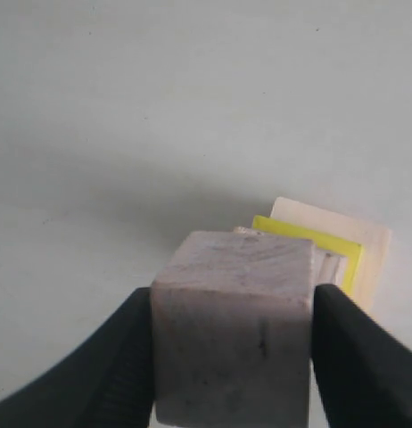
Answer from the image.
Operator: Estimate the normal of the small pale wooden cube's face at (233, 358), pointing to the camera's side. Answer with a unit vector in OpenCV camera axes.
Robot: (-0.25, 0.24, -0.94)
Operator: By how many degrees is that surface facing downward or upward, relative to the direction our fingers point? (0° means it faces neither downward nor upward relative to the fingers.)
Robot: Up by 8°.
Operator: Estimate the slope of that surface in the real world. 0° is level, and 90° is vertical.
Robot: 20°.
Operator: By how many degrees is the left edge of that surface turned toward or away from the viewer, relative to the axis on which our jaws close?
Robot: Away by 12°.
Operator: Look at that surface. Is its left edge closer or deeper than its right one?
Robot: Deeper.
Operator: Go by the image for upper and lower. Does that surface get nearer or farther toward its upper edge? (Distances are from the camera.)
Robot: Nearer.
